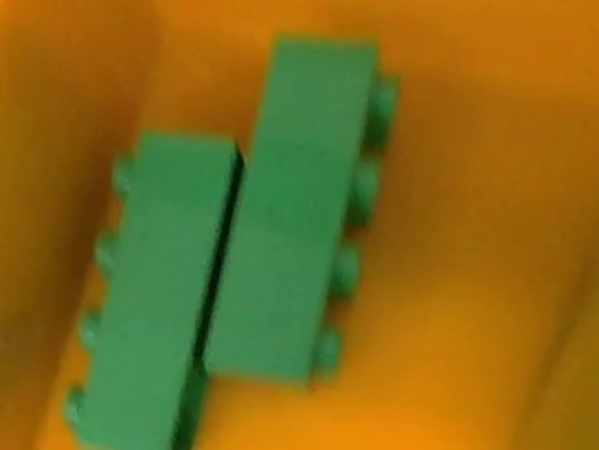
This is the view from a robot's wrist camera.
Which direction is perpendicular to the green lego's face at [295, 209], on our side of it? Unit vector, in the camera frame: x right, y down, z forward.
[-0.03, -0.22, -0.98]
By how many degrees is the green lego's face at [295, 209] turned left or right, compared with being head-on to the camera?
left by 2°
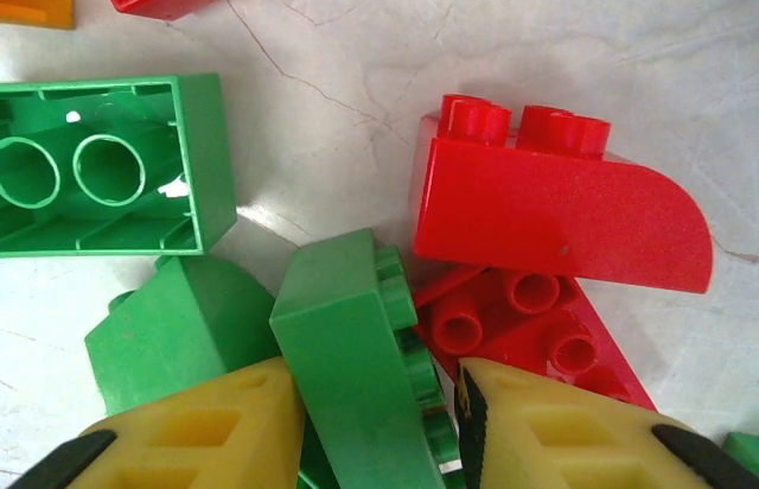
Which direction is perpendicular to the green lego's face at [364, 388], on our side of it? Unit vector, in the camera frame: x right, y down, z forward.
[0.00, 0.35, -0.94]
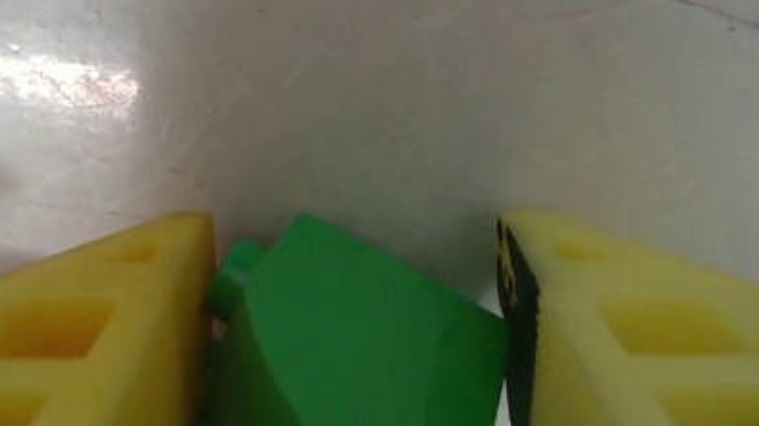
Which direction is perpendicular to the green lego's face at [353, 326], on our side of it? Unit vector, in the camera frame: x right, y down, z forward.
[0.22, -0.75, -0.62]
